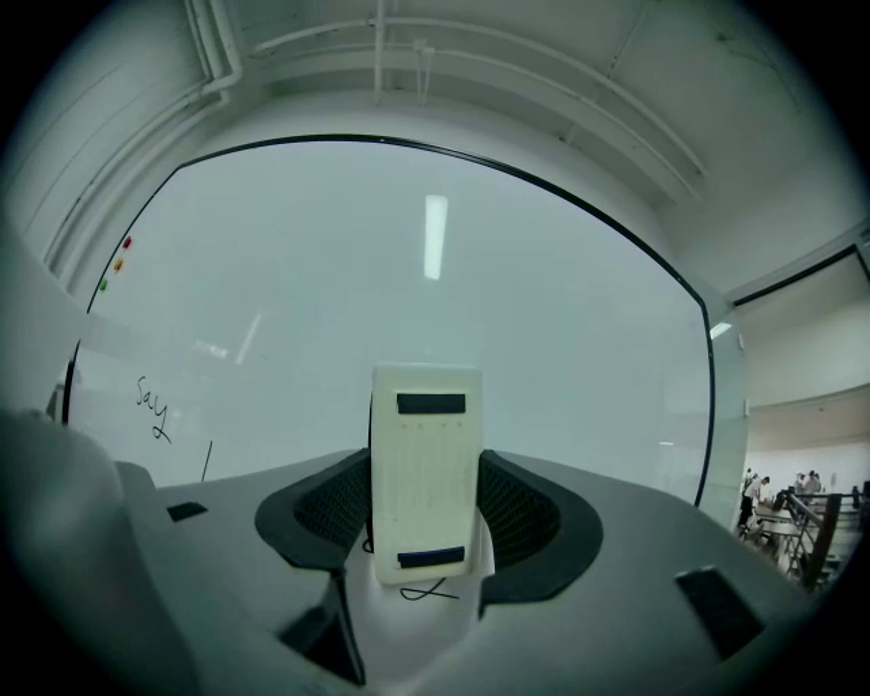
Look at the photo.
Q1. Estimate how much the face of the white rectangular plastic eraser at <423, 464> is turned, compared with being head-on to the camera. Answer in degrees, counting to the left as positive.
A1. -6

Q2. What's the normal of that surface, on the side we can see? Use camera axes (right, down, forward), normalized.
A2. x=0.15, y=-0.24, z=-0.96

